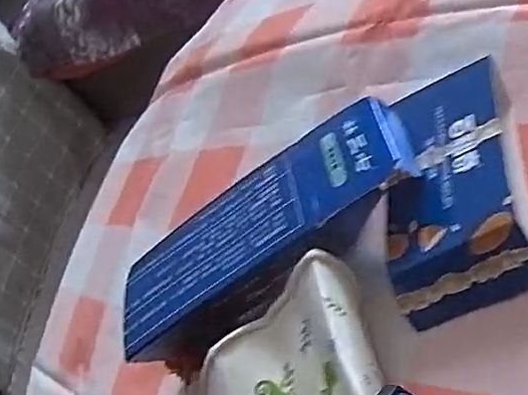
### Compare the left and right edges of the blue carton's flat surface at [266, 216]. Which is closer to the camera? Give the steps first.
Normal (right, down, forward): [-0.56, -0.58, -0.59]
Result: right

